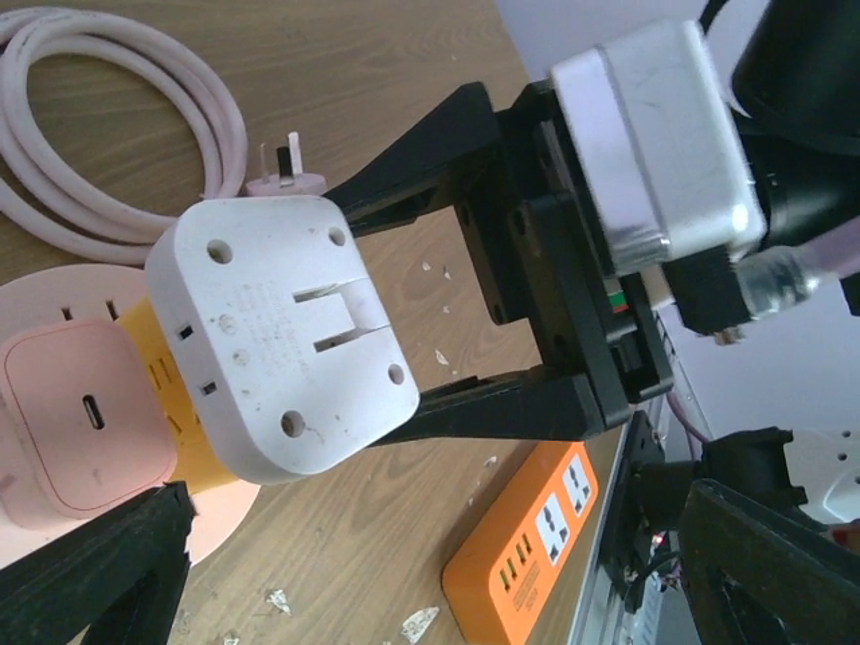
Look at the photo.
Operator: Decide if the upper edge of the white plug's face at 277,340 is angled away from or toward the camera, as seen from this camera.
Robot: away from the camera
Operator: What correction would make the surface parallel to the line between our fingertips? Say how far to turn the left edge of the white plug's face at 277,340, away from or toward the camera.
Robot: turn it 48° away from the camera
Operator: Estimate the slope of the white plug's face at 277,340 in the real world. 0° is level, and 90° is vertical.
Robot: 5°
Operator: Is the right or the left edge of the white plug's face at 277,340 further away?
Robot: the right edge
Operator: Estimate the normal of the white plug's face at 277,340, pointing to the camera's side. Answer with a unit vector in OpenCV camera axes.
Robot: x=0.74, y=-0.34, z=-0.59
